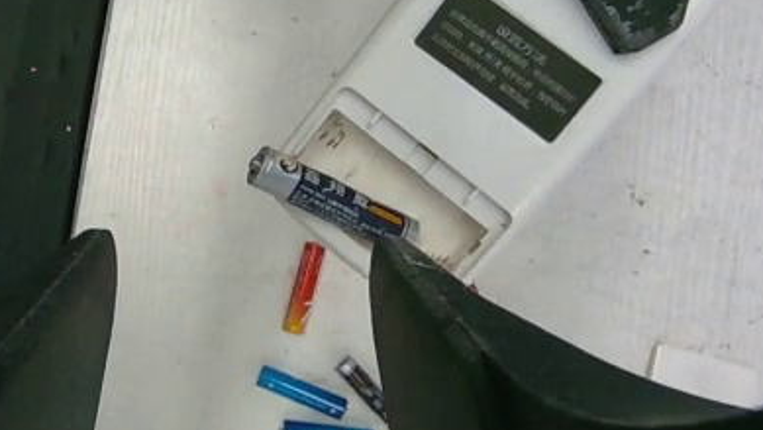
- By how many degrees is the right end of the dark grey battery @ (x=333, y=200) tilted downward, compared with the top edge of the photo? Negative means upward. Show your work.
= Ends: right (x=417, y=239); left (x=250, y=162)
Result: 25
